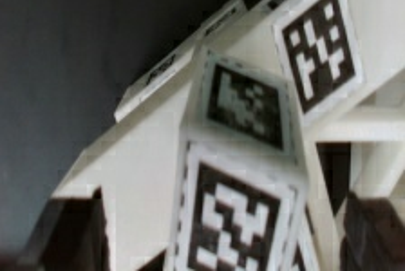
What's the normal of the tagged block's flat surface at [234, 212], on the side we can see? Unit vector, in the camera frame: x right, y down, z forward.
x=-0.17, y=0.50, z=-0.85

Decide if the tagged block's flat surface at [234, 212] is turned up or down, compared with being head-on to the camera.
Down.

